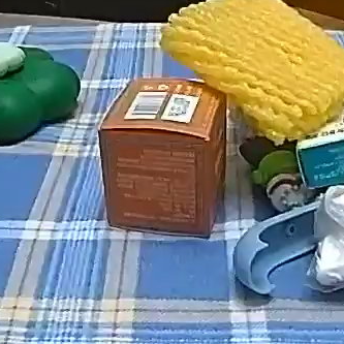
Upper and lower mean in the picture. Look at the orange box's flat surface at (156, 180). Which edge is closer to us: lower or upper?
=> upper
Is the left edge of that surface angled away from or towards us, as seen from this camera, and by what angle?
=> 15° away
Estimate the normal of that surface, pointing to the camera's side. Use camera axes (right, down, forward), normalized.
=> x=-0.20, y=0.52, z=-0.83
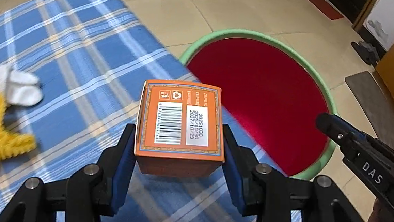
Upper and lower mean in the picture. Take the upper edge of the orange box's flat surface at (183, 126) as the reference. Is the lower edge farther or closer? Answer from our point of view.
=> closer
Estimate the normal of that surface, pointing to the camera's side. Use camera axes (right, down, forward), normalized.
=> x=0.15, y=-0.45, z=-0.88
